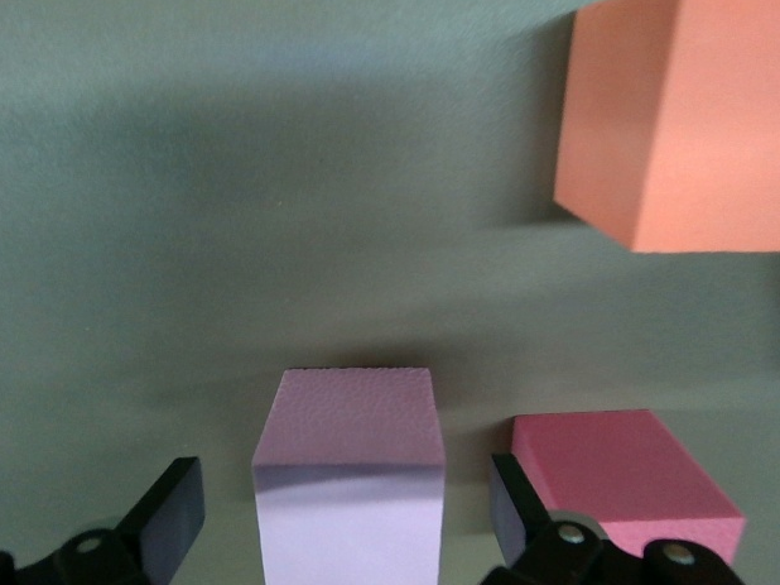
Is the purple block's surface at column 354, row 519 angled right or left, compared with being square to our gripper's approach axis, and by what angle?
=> 2 deg left.
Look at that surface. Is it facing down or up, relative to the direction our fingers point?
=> Down.
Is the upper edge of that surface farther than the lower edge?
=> No.
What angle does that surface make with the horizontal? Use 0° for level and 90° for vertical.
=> 4 deg.
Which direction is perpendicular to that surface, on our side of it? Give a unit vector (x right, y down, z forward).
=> (0.00, 0.33, -0.95)
